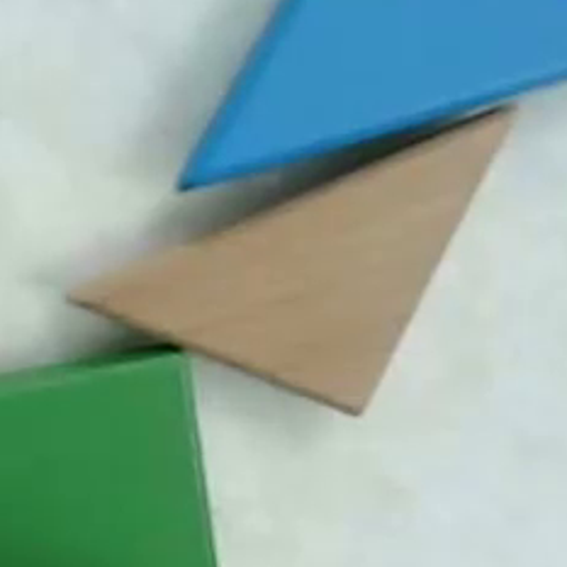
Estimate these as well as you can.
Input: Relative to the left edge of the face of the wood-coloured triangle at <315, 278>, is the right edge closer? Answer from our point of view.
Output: No
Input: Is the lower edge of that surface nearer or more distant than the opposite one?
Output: More distant
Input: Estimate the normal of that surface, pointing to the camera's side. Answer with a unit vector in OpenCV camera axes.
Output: [0.17, 0.14, -0.98]
